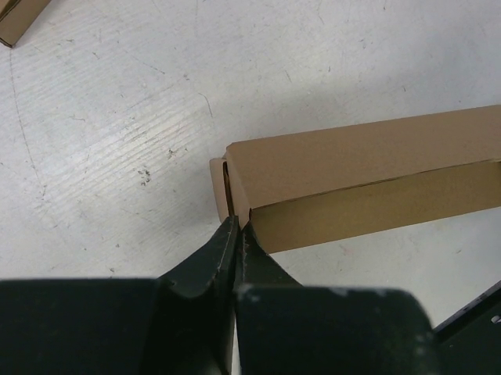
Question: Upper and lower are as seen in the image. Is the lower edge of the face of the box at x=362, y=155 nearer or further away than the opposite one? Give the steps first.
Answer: Normal (right, down, forward): [-0.03, -0.74, -0.67]
Result: nearer

